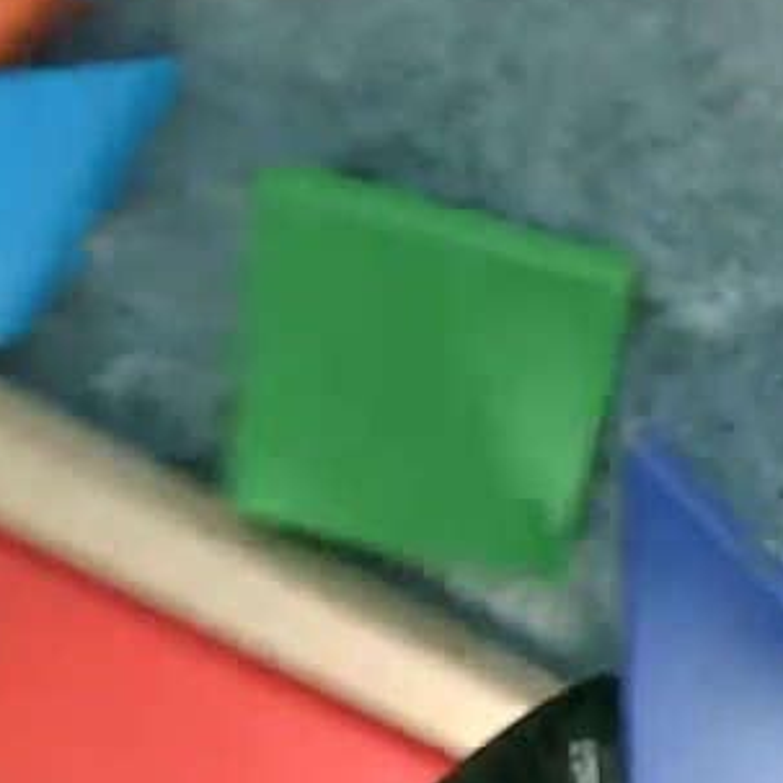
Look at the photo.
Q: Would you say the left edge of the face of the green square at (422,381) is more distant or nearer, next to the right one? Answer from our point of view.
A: more distant
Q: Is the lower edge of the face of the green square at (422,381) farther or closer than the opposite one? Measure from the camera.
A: farther
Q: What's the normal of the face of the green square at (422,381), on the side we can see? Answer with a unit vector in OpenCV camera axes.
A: (-0.27, 0.30, -0.92)
